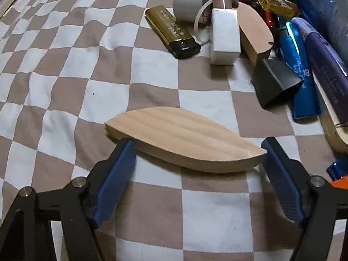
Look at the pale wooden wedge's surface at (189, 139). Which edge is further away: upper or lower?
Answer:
the upper edge
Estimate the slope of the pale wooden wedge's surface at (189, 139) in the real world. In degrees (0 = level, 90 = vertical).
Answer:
7°
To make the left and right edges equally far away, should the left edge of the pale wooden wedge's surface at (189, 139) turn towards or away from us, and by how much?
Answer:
turn it 6° towards us
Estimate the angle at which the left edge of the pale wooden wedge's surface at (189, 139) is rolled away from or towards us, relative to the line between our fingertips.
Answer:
5° away from us
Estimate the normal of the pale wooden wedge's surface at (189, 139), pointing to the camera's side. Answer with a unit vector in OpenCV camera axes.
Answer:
(-0.16, -0.47, -0.87)
